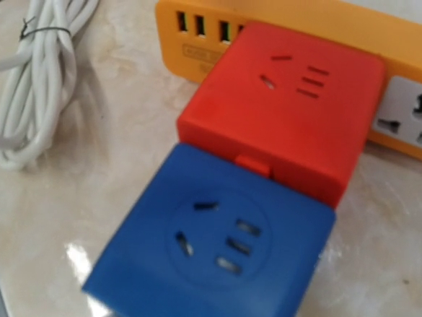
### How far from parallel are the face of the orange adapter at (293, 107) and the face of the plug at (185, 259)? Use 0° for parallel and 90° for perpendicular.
2°

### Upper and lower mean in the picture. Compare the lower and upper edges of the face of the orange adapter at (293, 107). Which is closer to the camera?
The lower edge

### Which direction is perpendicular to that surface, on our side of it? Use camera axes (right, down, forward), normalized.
(-0.04, -0.56, -0.83)

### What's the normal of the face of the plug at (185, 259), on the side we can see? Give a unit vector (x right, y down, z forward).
(-0.05, -0.53, -0.84)

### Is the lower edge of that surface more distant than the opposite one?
No

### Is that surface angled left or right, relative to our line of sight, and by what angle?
Left by 6°

